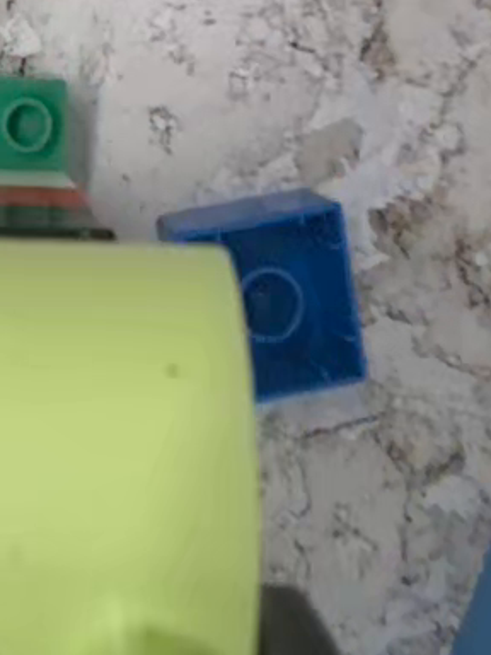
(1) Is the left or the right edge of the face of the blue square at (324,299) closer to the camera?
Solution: Left
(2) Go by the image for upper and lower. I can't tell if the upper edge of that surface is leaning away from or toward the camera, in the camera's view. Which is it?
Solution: Toward
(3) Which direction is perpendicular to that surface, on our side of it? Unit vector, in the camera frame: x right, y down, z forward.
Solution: [0.16, 0.26, -0.95]
